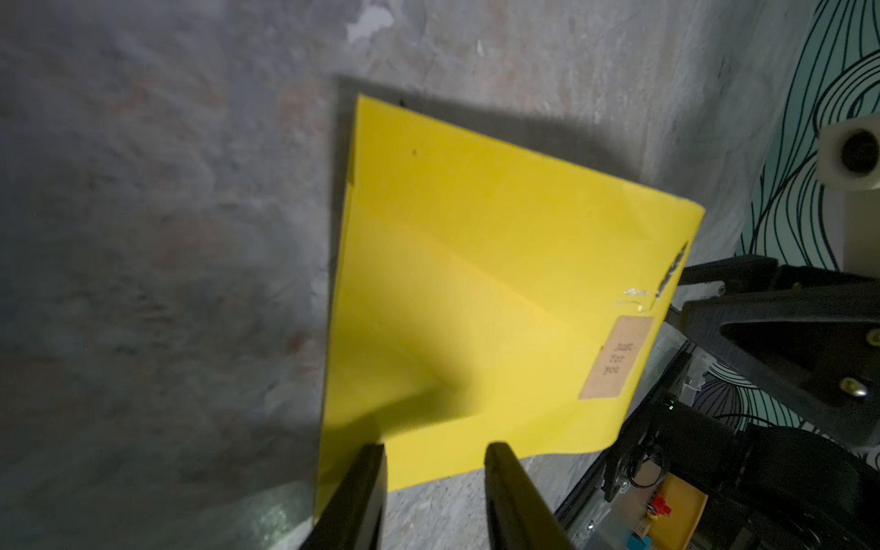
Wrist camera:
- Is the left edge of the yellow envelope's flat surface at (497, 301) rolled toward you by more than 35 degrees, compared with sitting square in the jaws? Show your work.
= Normal (right, down, forward): [0.43, 0.34, -0.84]
Line between the fingertips: [1.00, 0.00, 0.02]
Result: Nope.
